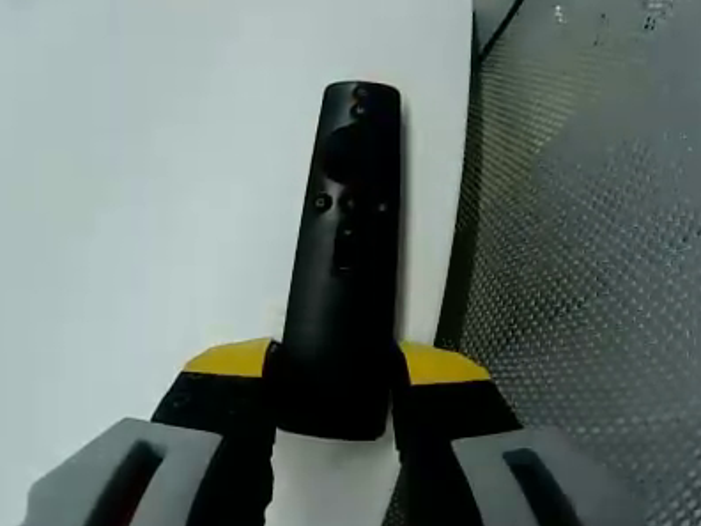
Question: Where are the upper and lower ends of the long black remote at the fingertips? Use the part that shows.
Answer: x=362, y=82 and x=327, y=438

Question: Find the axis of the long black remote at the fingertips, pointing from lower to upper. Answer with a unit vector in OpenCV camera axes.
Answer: x=0.09, y=-0.95, z=0.29

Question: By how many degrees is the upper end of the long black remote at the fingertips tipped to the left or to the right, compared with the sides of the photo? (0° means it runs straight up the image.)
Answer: Right by 6°.

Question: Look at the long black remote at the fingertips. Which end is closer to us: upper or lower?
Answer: Lower.

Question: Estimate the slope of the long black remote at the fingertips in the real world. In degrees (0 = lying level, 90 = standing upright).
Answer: 1°.

